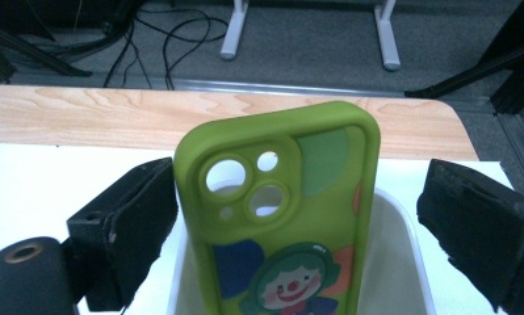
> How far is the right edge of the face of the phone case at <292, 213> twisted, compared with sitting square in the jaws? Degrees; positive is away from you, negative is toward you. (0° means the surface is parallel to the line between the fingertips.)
13
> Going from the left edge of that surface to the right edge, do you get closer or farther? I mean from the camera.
Farther.
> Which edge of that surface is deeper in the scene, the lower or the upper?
Lower.
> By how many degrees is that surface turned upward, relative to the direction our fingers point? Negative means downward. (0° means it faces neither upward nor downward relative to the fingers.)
-5
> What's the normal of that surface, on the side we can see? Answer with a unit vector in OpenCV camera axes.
x=0.21, y=0.38, z=-0.90
